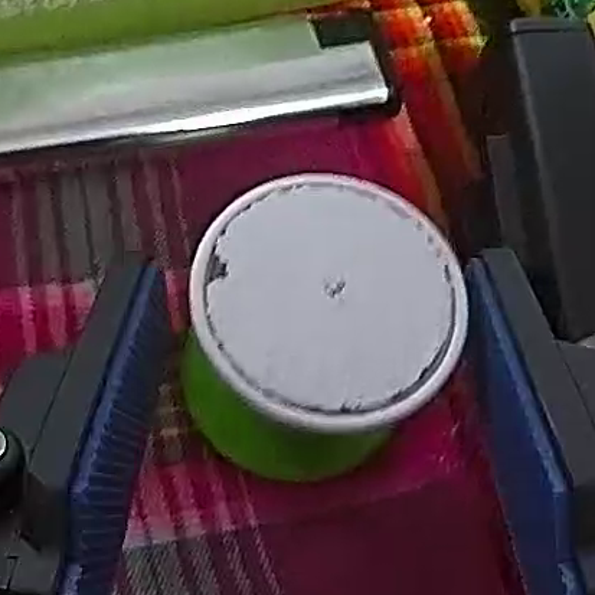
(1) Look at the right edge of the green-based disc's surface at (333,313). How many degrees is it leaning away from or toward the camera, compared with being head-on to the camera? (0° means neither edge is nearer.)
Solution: away from the camera by 12°
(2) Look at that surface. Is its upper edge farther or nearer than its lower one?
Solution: farther
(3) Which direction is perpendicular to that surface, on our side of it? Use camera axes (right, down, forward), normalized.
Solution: [0.16, -0.38, -0.91]
